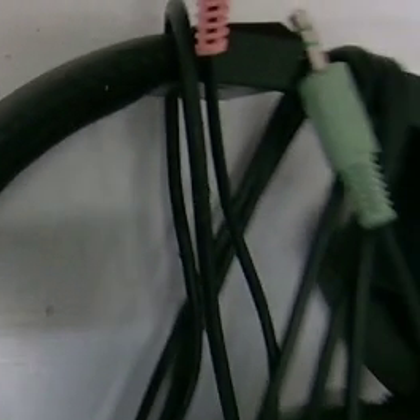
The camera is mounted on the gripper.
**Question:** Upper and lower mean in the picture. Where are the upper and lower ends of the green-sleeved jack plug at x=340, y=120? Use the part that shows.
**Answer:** x=299, y=10 and x=381, y=225

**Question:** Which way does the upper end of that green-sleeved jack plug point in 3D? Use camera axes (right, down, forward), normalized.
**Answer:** (-0.38, -0.92, 0.08)

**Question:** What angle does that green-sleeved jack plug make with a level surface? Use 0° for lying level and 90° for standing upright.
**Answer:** 27 deg

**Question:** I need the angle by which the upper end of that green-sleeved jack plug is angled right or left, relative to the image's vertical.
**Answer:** Left by 21 deg

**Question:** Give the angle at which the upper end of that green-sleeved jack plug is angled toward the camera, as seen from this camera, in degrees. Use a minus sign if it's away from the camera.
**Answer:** -7

